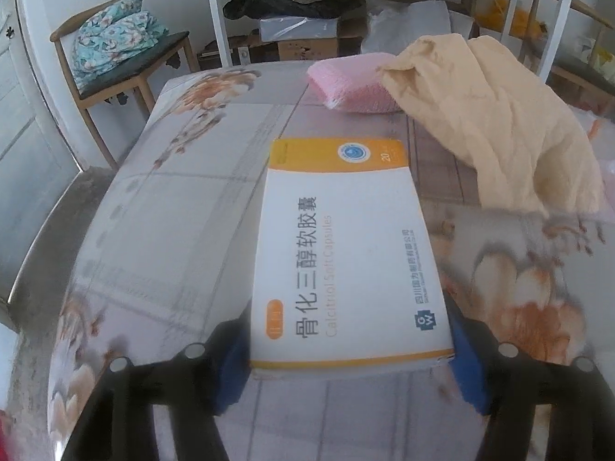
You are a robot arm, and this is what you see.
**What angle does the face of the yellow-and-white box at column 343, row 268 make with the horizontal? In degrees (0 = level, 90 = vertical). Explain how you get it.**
Normal (right, down, forward): (-0.06, -0.57, -0.82)
Up: (-0.10, -0.58, -0.81)
Result: 2 degrees

